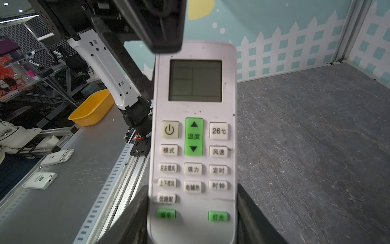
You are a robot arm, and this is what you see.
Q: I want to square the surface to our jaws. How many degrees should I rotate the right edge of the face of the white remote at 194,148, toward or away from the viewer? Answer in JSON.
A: {"turn": "away", "degrees": 2}
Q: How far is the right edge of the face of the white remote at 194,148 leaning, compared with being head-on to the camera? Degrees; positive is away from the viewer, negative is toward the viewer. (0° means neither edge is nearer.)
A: 0
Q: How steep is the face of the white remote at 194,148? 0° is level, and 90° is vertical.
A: 46°.
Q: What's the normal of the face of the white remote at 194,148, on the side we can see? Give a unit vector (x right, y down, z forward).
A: x=0.00, y=-0.04, z=-1.00
